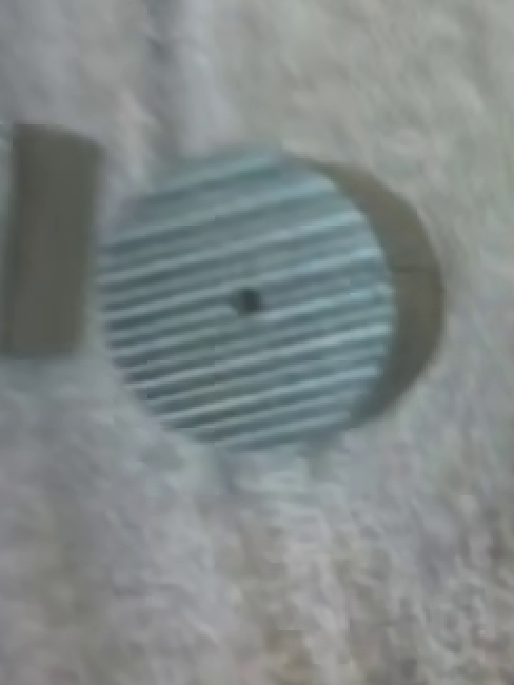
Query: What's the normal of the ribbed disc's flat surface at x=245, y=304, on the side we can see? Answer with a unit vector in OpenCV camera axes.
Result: [-0.40, 0.12, -0.91]
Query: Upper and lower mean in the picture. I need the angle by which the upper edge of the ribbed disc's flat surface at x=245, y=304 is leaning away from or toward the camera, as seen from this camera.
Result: Toward by 6°.
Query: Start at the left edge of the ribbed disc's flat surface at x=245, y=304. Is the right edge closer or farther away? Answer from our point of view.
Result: Closer.
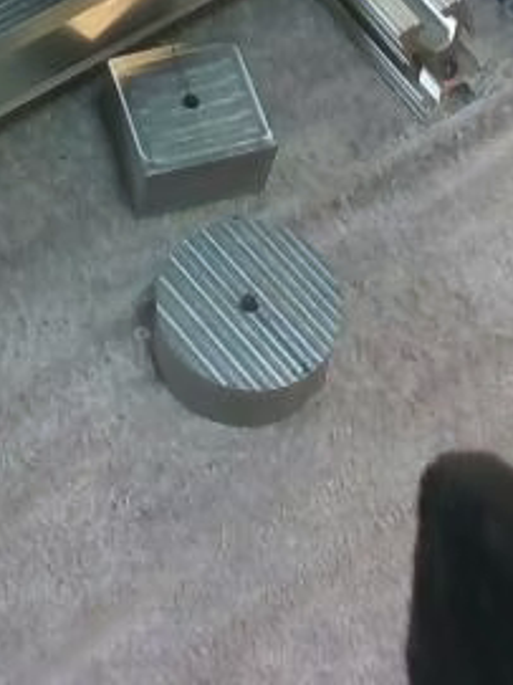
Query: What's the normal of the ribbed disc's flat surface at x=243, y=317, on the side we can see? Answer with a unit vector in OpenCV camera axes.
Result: [0.07, -0.34, -0.94]
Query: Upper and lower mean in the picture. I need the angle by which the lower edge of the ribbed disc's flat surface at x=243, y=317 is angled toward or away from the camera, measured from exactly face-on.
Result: Toward by 21°.
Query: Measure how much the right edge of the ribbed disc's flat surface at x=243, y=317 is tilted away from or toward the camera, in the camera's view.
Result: Away by 4°.
